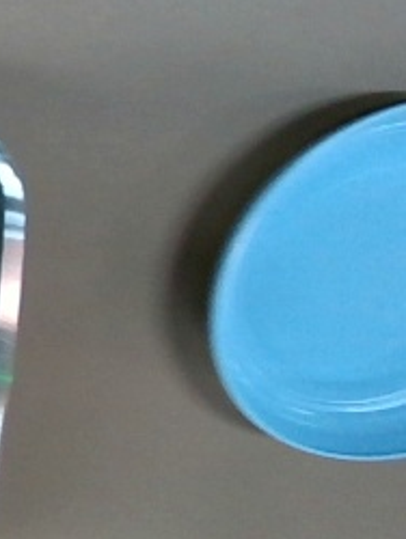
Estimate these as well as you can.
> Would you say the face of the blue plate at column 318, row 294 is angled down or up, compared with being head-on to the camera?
down
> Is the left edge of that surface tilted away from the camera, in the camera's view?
no
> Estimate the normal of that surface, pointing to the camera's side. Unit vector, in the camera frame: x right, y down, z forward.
[0.49, 0.37, -0.79]
